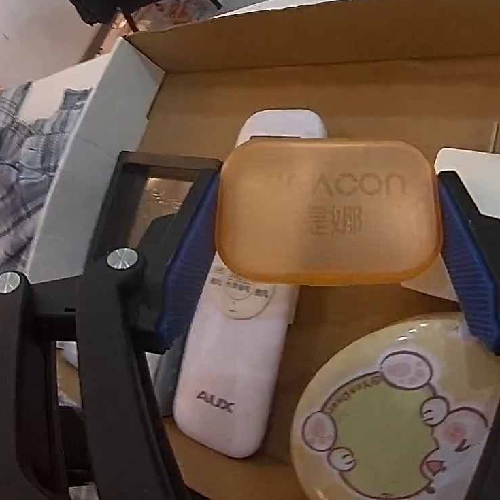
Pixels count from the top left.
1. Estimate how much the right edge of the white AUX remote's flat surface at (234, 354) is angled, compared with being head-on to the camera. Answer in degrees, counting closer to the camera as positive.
32
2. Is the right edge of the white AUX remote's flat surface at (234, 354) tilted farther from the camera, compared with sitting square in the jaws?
no
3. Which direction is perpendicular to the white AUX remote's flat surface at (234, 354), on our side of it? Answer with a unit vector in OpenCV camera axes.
(-0.50, -0.19, -0.85)
